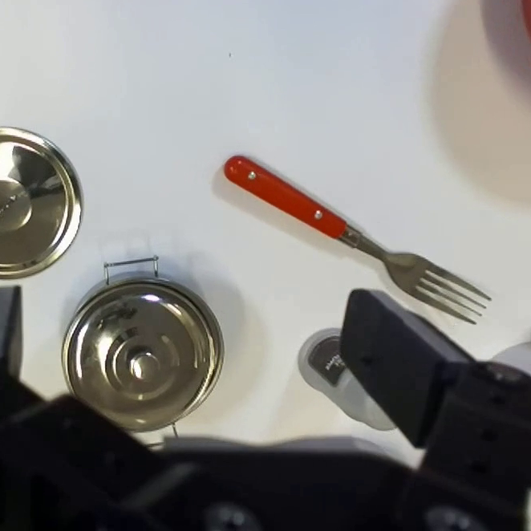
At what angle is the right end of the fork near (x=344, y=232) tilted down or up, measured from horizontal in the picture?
Down by 31°.

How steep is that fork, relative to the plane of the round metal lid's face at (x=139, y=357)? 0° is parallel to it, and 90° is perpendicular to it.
15°.

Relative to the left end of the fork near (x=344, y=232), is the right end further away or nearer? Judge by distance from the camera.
Further away.

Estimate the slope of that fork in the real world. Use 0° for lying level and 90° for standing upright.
3°.

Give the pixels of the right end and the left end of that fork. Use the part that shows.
(x=482, y=314) and (x=226, y=162)

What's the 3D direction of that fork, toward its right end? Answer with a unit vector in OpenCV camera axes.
(0.78, 0.47, 0.41)

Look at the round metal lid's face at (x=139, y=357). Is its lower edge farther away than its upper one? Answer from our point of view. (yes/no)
Yes.

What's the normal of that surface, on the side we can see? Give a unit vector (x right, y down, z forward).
(0.14, 0.09, -0.99)

